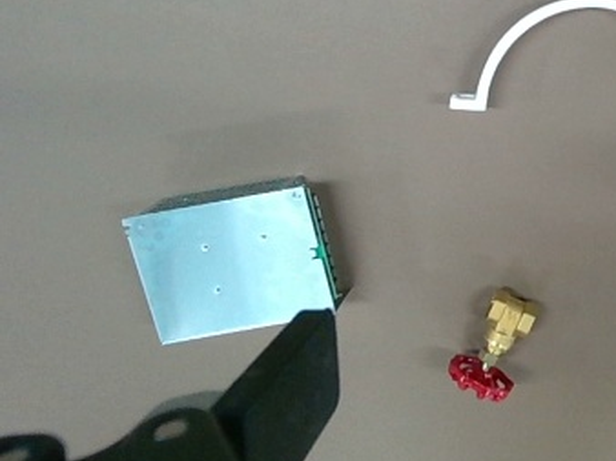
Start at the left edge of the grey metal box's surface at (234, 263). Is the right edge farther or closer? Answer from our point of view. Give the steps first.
Normal (right, down, forward): [-0.31, 0.34, -0.89]
Result: Closer
